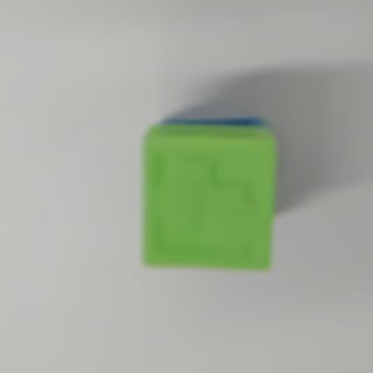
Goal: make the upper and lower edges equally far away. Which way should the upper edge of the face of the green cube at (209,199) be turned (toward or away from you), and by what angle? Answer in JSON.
{"turn": "away", "degrees": 9}
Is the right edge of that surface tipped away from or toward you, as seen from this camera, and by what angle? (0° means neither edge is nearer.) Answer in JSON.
{"direction": "toward", "degrees": 1}
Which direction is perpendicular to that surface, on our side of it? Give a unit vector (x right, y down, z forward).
[-0.05, 0.14, -0.99]
